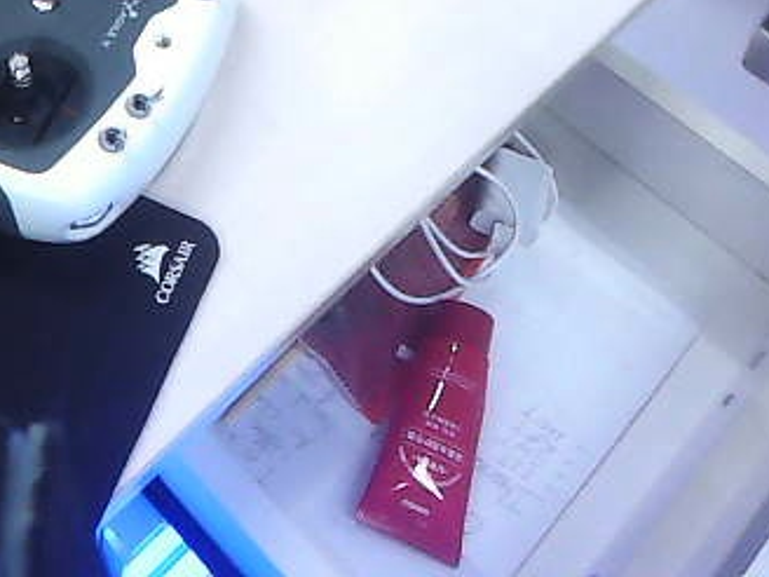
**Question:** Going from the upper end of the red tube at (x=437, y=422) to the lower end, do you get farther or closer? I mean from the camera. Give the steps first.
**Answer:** Ends: lower (x=405, y=548); upper (x=467, y=302)
Axis, upper to lower (right, down, forward): (-0.29, 0.87, -0.41)
Result: closer

